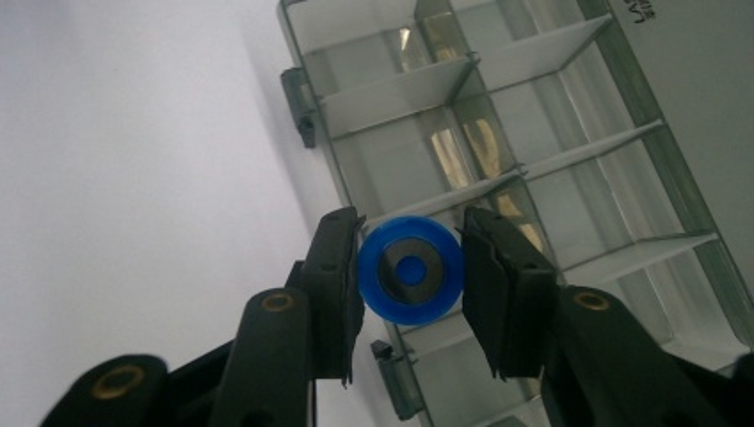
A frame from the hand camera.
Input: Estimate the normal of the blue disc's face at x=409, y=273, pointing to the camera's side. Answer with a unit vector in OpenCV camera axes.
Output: (-0.04, -0.01, -1.00)
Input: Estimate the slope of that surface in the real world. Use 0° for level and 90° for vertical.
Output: 11 degrees.
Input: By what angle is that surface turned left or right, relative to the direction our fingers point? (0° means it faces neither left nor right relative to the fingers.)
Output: Left by 3 degrees.
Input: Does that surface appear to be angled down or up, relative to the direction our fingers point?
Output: Up.
